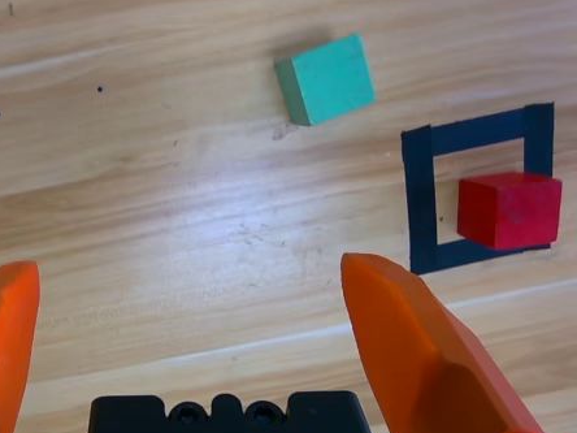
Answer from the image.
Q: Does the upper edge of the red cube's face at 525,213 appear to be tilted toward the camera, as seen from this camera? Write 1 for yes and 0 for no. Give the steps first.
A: Normal (right, down, forward): x=0.20, y=0.24, z=-0.95
Result: 1
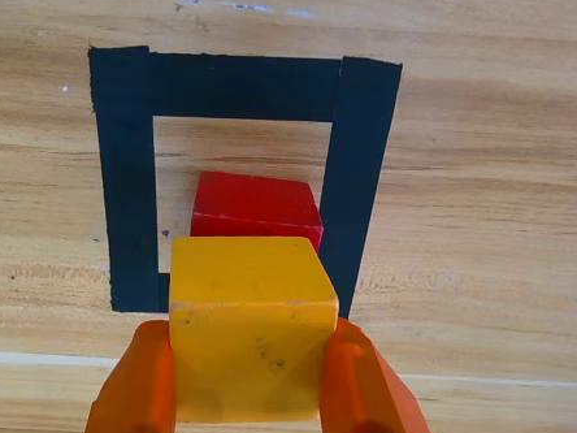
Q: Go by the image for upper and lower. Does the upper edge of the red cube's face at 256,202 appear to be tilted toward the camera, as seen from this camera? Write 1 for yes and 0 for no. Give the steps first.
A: Normal (right, down, forward): x=0.16, y=-0.91, z=-0.37
Result: 0
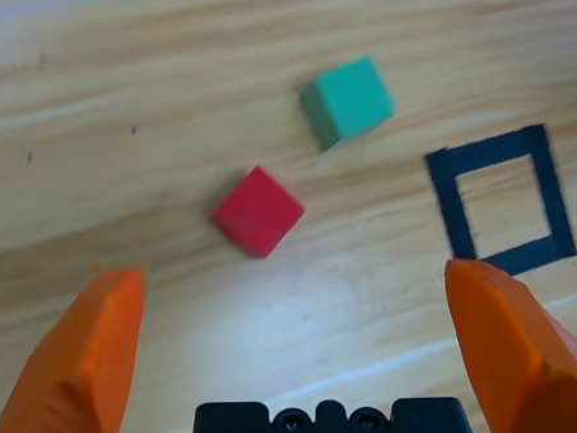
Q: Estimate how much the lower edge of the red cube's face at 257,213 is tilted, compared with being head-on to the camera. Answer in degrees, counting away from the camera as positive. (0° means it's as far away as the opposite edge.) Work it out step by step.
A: Normal (right, down, forward): x=0.19, y=-0.10, z=-0.98
Result: -6
